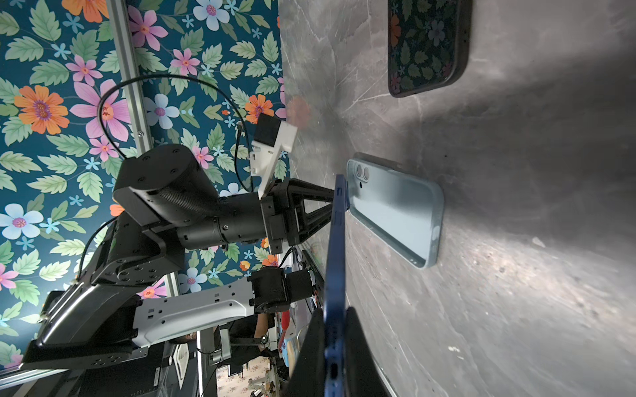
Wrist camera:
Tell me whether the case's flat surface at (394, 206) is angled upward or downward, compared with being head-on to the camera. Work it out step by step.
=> Normal (right, down, forward): x=-0.94, y=0.17, z=-0.30
Result: Down.
